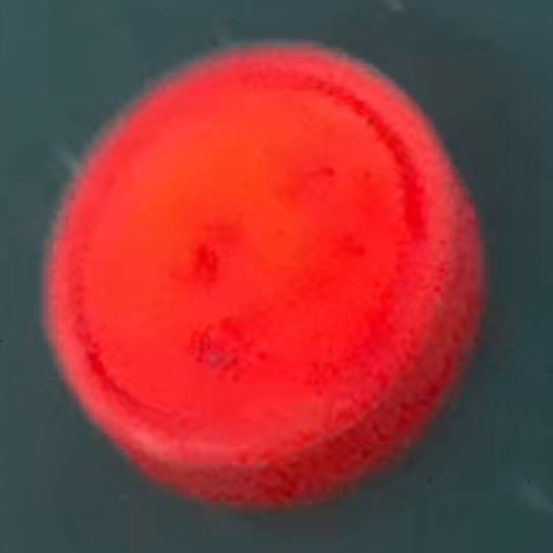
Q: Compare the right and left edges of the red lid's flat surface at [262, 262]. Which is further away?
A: left
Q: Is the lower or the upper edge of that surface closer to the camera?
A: lower
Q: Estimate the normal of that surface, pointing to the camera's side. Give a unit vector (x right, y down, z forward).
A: (-0.26, -0.28, -0.92)
